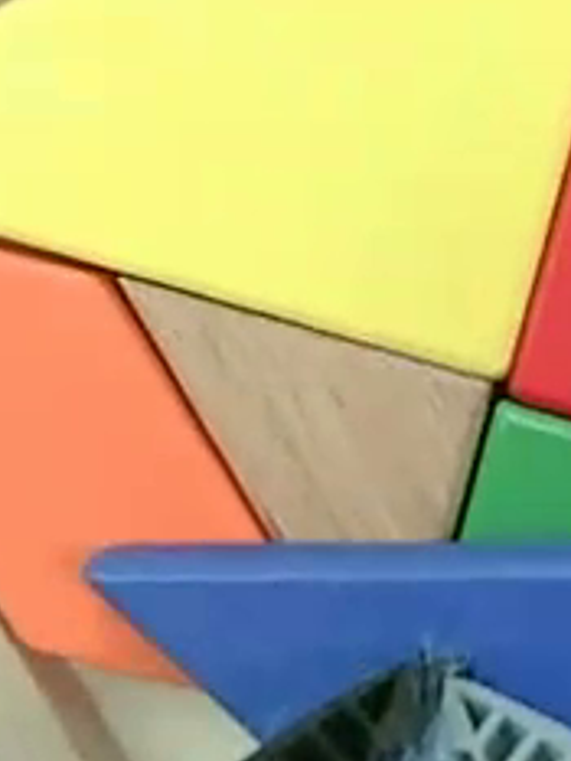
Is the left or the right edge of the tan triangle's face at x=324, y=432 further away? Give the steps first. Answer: Normal (right, down, forward): x=-0.31, y=0.13, z=-0.94
Result: the left edge
